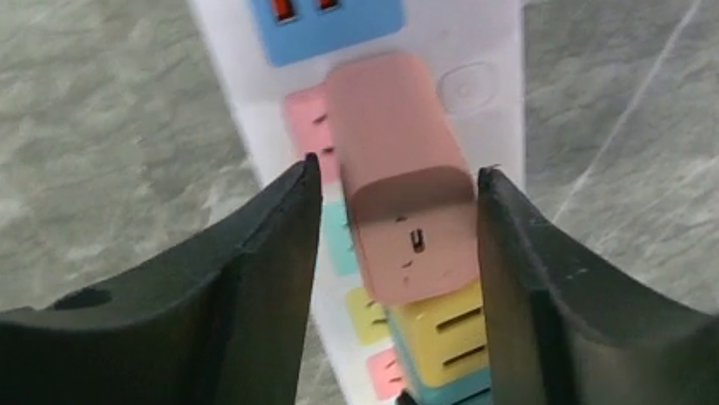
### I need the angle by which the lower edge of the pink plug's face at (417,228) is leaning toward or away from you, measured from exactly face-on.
39 degrees away from me

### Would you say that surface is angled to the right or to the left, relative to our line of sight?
To the right

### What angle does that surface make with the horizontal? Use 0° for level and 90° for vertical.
10 degrees

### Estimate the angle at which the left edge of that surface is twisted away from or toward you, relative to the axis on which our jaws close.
17 degrees toward me

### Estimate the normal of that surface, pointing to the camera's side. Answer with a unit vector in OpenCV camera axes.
x=0.21, y=0.58, z=-0.79

